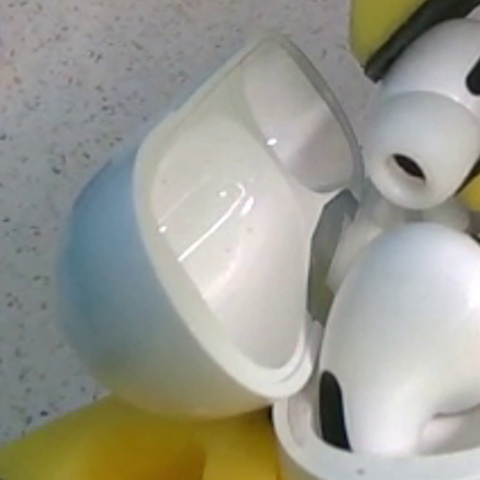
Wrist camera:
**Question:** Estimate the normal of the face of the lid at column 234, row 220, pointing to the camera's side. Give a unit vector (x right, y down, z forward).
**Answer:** (0.76, -0.44, -0.47)

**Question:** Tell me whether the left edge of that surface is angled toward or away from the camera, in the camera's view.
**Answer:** toward the camera

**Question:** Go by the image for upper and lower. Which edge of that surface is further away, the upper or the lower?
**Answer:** the upper edge

